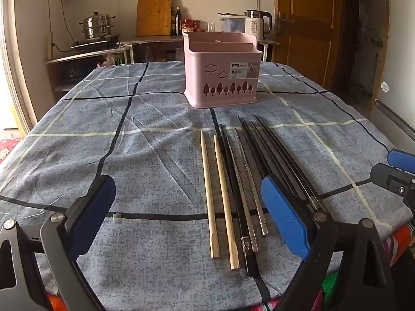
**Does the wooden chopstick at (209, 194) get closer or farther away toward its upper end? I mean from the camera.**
Farther away

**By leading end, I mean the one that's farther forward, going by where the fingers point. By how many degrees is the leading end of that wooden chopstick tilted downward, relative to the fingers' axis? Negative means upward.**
-15

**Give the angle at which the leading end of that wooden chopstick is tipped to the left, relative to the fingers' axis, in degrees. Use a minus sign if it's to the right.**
0

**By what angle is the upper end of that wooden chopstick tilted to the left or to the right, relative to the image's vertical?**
6° to the left

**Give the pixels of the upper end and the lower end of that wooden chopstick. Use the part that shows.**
(201, 130) and (215, 257)

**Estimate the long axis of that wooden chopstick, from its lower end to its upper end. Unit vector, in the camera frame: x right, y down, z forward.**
(-0.09, -0.65, 0.76)

